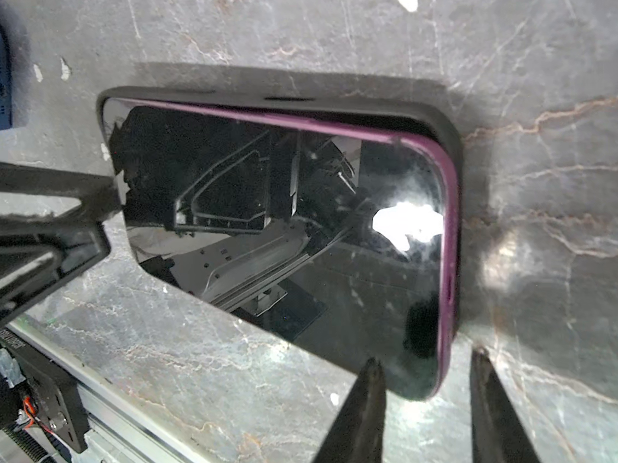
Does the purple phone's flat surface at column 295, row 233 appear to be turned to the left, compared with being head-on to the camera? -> yes
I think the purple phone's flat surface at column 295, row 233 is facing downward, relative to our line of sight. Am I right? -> yes
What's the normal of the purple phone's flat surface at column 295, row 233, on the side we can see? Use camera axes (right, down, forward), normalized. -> [-0.67, 0.38, -0.64]
